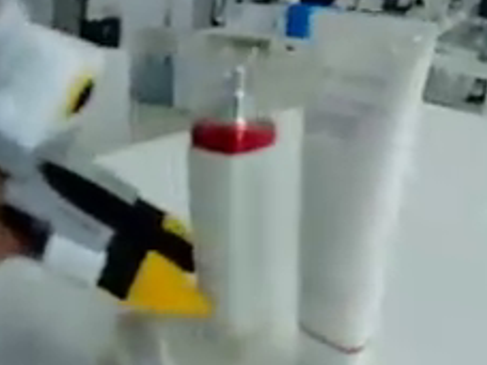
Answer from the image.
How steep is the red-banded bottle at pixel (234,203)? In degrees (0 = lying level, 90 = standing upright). 86 degrees
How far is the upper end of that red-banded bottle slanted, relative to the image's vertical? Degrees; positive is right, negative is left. -2
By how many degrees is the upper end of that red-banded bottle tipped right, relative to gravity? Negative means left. -1
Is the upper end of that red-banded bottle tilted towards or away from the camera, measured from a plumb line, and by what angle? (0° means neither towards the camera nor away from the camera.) away from the camera by 4 degrees
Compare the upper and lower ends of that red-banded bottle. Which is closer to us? the upper end
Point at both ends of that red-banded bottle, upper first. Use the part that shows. (235,65) and (245,341)
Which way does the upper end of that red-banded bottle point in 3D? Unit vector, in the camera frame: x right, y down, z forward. [-0.03, -0.95, -0.30]
